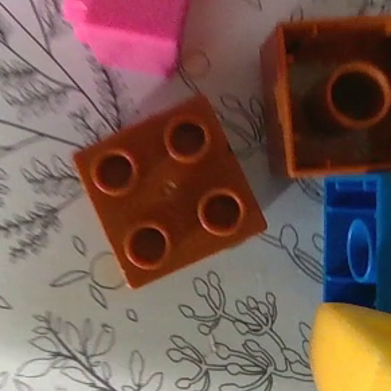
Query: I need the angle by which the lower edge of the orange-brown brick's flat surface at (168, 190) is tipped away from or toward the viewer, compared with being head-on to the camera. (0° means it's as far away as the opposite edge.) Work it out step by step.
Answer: Normal (right, down, forward): x=0.10, y=0.07, z=-0.99
Result: 4° away
